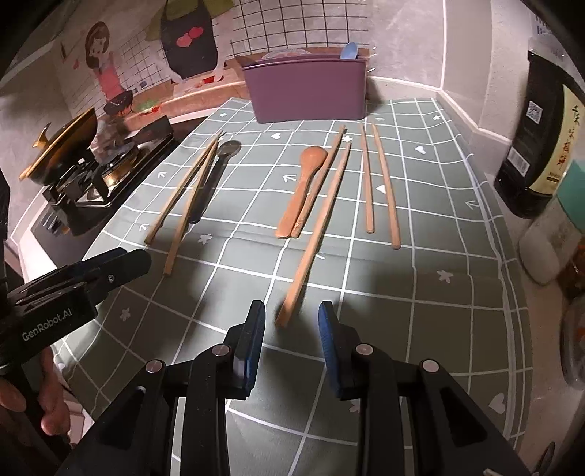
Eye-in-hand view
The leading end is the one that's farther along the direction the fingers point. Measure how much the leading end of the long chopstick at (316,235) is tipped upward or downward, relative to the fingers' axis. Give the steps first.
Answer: Ends: upper (350,144); lower (280,326)
Axis, lower to upper (right, down, forward): (0.34, -0.73, 0.59)
Fingers: (-0.01, -0.21, 0.98)
Result: 39 degrees up.
